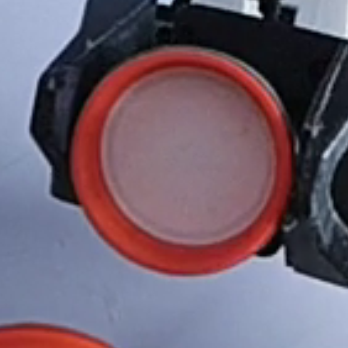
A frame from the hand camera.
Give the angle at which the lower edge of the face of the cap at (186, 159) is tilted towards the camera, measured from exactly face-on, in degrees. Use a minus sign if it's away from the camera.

-7

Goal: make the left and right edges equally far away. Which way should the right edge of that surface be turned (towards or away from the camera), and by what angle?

turn it away from the camera by 4°

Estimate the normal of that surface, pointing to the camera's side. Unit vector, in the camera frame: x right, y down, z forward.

(-0.08, 0.14, -0.99)

